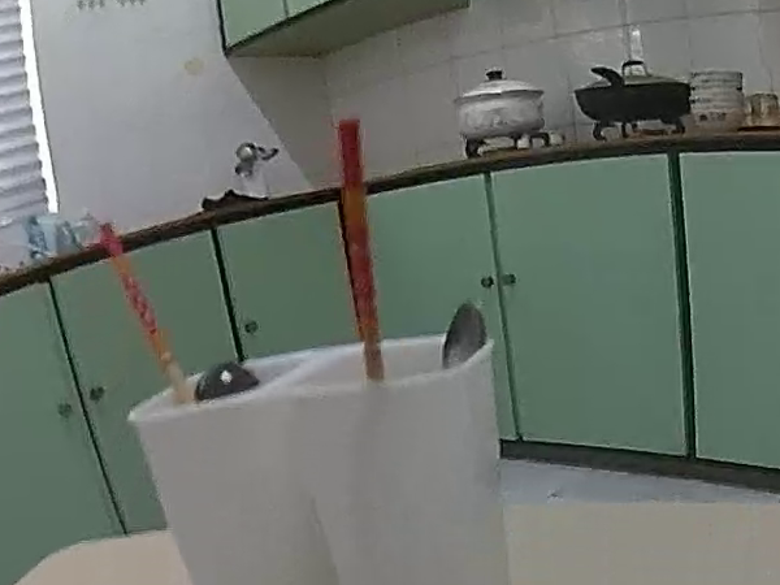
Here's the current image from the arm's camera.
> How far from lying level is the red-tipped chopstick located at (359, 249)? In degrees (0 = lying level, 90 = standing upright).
64°
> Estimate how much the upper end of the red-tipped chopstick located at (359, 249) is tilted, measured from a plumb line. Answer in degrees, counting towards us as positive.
25
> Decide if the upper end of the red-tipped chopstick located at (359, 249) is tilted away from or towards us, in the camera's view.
Towards us
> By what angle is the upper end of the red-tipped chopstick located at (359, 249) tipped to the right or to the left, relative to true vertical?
3° to the right
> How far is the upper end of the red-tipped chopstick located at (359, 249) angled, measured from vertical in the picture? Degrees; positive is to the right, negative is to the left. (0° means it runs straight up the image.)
-6
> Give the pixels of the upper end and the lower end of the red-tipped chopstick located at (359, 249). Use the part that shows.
(347, 118) and (373, 381)
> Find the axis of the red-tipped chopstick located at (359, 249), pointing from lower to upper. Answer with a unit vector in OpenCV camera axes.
x=-0.09, y=-0.86, z=-0.51
